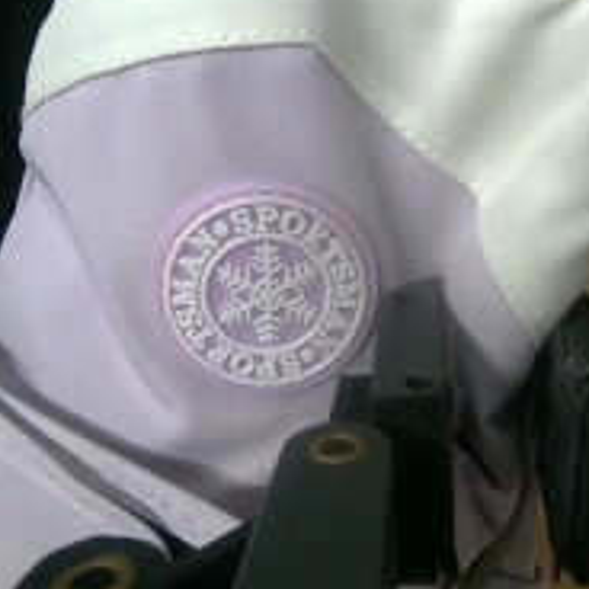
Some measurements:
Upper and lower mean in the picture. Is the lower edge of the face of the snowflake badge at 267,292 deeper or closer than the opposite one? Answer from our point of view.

Deeper.

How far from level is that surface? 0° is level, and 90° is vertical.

53 deg.

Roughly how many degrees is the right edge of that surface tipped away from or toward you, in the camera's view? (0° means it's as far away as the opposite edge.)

Toward me by 7 deg.

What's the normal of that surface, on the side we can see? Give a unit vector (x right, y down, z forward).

(-0.07, 0.26, -0.96)

